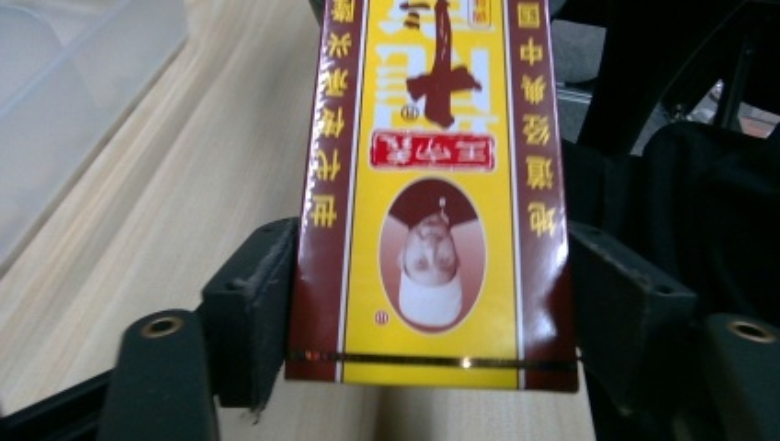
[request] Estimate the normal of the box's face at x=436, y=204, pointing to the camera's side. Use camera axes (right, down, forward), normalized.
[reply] x=-0.01, y=-0.30, z=-0.95
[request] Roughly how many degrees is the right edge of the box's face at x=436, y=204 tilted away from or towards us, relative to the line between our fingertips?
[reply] 1 degree towards us
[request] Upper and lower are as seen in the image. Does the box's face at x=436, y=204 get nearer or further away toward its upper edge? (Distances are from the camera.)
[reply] further away
